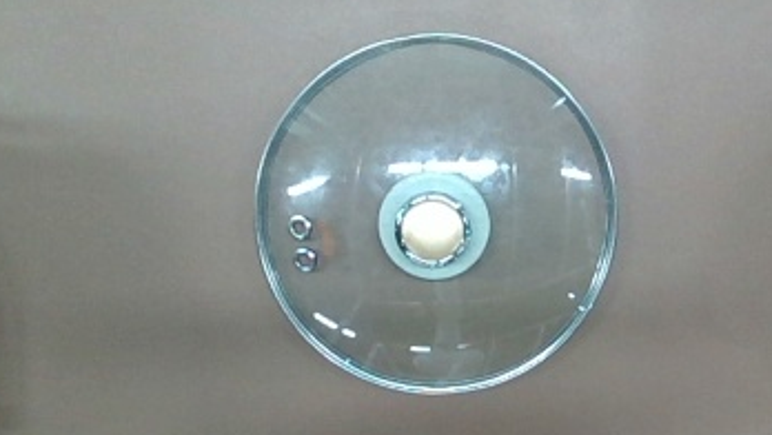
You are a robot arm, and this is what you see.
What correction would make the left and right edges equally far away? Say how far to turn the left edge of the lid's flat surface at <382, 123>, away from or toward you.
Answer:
turn it toward me by 5 degrees
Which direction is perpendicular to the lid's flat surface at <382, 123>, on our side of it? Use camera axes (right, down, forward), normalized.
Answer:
[-0.09, 0.10, -0.99]
